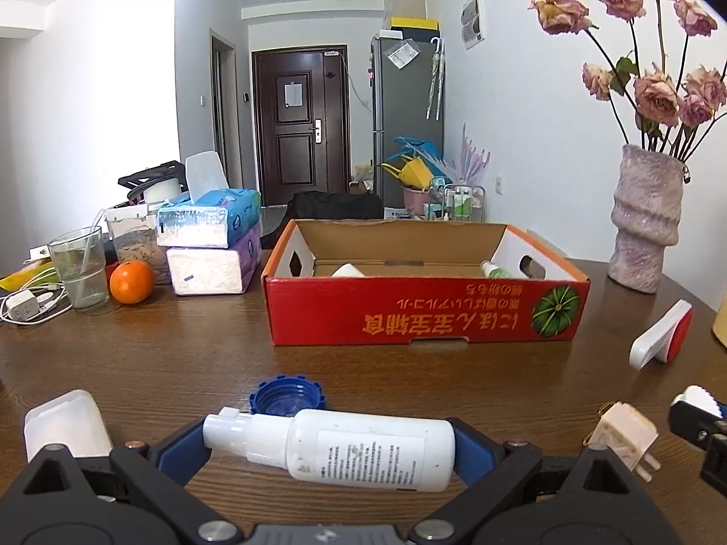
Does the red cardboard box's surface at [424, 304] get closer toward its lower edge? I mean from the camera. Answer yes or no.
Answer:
no
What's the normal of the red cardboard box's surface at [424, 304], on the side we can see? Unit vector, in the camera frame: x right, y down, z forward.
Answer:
[0.07, 0.40, -0.91]
